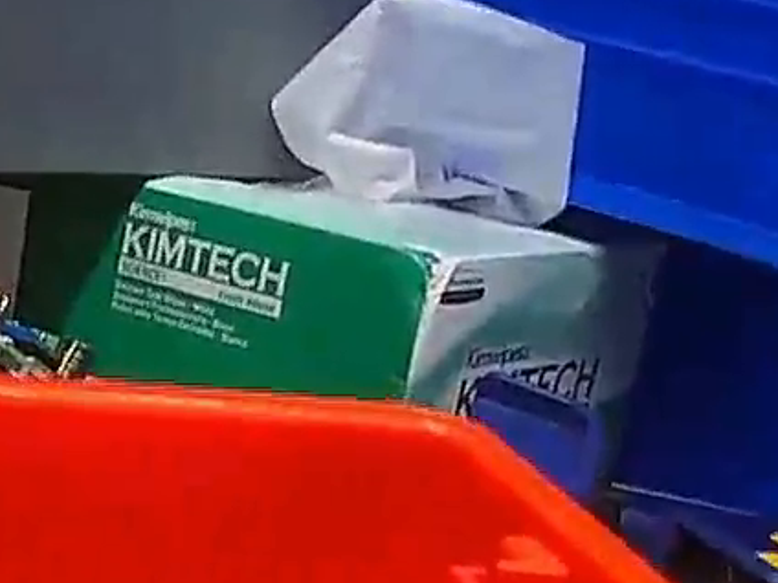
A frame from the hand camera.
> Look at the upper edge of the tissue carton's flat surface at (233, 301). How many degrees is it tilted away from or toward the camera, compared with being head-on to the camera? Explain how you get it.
Normal (right, down, forward): x=-0.48, y=0.00, z=-0.88
Result: Toward the camera by 1°
